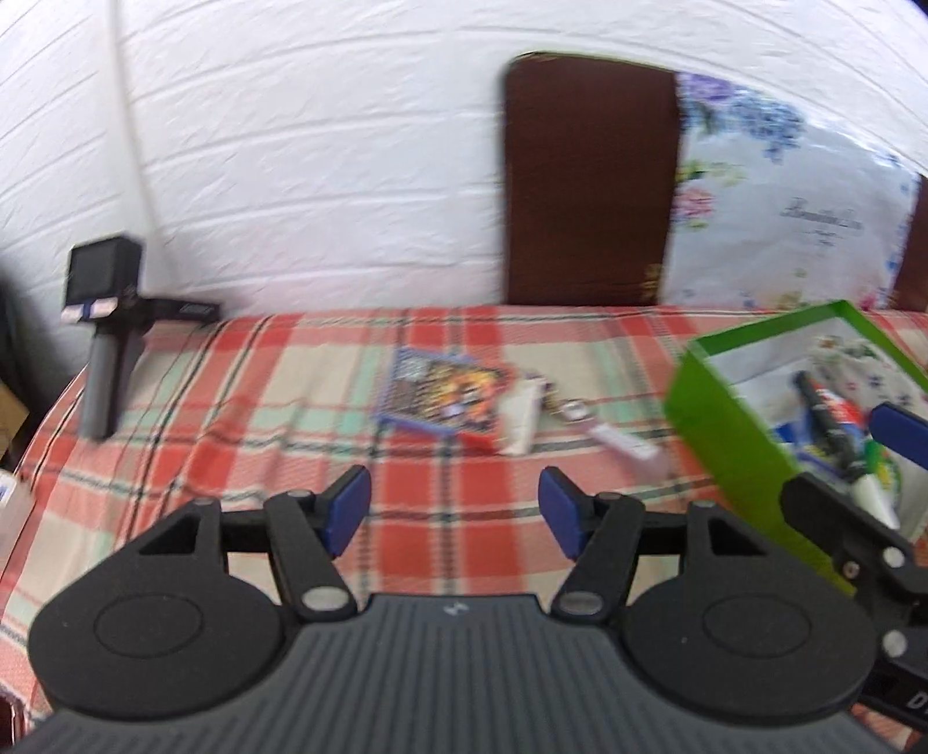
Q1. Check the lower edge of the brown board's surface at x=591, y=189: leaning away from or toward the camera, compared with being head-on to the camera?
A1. Away.

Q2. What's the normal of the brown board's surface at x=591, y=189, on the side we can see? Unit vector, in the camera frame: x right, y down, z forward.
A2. x=-0.01, y=0.63, z=-0.78

